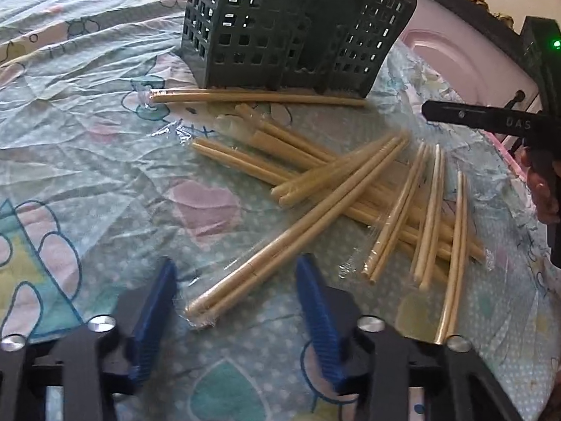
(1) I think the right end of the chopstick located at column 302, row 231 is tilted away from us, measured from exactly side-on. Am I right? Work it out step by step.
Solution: Ends: right column 407, row 135; left column 189, row 319
Axis, left to right (right, down, forward): [0.64, -0.46, 0.61]
Result: Yes.
